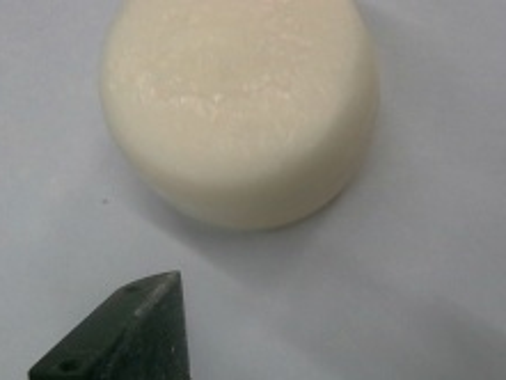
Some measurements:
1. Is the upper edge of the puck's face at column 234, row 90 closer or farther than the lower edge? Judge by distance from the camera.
Farther.
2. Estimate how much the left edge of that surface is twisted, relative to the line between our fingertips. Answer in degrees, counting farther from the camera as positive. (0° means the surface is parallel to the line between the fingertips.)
4
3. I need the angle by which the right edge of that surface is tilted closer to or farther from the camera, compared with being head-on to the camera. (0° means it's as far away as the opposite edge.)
Closer by 15°.
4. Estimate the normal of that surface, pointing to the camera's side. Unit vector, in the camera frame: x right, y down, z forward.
(-0.21, -0.30, -0.93)
